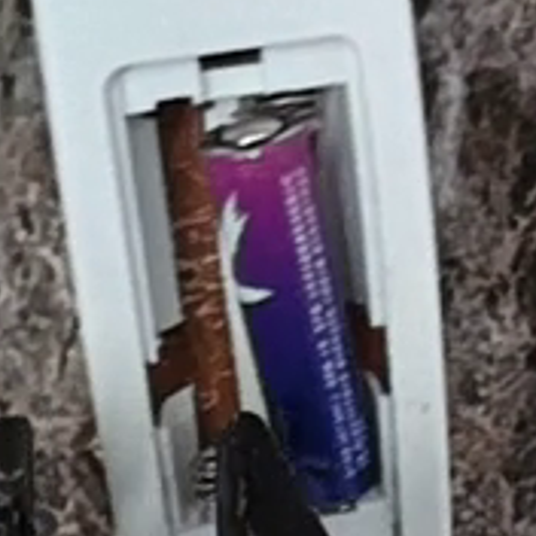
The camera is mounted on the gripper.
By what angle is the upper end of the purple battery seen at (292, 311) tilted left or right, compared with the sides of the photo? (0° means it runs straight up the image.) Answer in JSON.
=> {"direction": "left", "degrees": 15}
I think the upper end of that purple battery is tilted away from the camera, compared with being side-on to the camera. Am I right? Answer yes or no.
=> No
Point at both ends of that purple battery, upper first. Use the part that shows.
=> (239, 116) and (344, 506)
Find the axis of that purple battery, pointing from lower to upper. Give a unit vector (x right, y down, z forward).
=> [-0.25, -0.92, -0.31]
